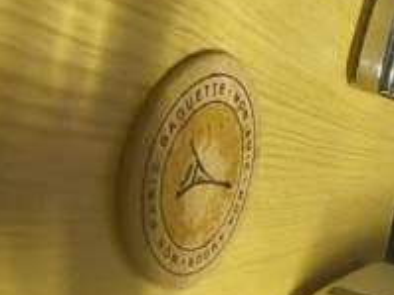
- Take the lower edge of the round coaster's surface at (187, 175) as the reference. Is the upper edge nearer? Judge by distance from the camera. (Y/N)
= Y
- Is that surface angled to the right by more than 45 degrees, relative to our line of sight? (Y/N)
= Y
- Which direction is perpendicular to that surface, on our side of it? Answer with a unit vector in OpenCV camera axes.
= (0.83, 0.17, -0.54)
